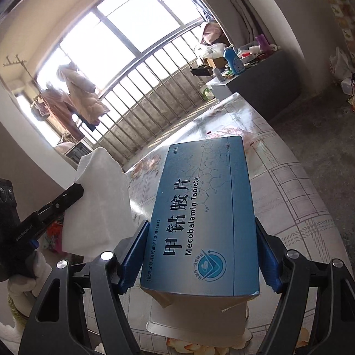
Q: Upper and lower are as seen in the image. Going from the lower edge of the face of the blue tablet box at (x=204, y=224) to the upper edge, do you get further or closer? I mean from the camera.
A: further
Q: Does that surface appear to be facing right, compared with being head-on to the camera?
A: no
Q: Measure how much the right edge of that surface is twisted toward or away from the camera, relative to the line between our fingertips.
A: toward the camera by 12 deg
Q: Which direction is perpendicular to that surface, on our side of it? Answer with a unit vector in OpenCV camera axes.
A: [-0.29, -0.66, -0.70]
